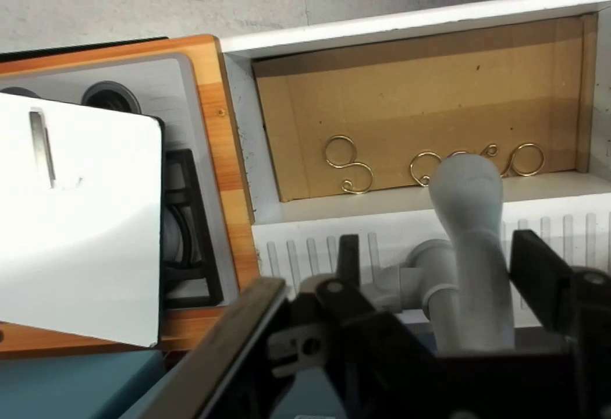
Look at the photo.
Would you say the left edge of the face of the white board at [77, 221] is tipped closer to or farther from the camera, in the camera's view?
farther

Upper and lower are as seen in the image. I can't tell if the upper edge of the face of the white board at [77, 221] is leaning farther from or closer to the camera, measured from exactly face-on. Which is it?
closer

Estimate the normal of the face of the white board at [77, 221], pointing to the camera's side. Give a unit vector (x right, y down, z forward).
(-0.21, 0.22, -0.95)

